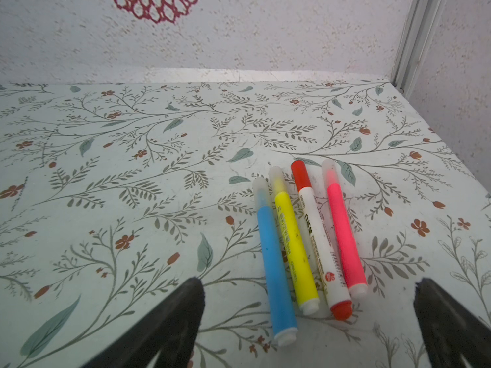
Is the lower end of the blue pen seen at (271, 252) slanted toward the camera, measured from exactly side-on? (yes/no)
Yes.
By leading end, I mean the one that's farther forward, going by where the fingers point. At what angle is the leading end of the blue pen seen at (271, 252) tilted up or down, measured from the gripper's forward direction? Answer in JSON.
{"direction": "up", "degrees": 15}
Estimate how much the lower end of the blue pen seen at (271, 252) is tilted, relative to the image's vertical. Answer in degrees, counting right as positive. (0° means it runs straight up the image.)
10
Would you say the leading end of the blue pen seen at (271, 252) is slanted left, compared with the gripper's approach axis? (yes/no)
Yes.
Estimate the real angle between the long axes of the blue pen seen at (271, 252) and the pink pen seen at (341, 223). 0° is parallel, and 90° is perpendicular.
10°.
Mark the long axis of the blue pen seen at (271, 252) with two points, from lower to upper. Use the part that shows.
(287, 344) and (258, 177)
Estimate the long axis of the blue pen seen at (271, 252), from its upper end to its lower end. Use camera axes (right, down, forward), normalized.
x=0.09, y=0.69, z=-0.72
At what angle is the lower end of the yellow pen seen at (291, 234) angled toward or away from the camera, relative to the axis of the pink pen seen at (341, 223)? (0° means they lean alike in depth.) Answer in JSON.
{"direction": "away", "degrees": 2}
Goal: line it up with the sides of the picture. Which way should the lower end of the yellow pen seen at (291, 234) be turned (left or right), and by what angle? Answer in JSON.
{"turn": "left", "degrees": 15}
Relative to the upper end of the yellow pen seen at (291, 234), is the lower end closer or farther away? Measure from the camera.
Closer.
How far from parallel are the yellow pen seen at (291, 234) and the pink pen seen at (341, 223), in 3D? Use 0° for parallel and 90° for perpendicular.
10°.
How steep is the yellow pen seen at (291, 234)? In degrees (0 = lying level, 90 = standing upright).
0°.
